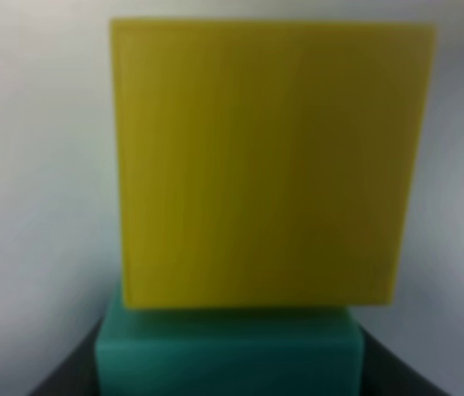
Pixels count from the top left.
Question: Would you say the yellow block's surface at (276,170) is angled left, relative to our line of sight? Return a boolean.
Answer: false

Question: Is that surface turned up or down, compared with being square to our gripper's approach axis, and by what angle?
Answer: 0°

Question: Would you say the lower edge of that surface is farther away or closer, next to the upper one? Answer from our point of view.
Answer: farther away

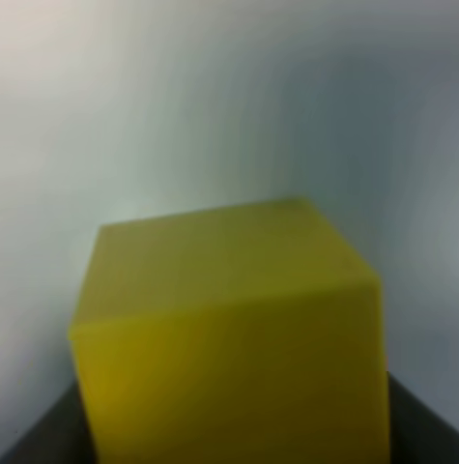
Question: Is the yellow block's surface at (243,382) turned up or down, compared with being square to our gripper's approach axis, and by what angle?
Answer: up by 6°

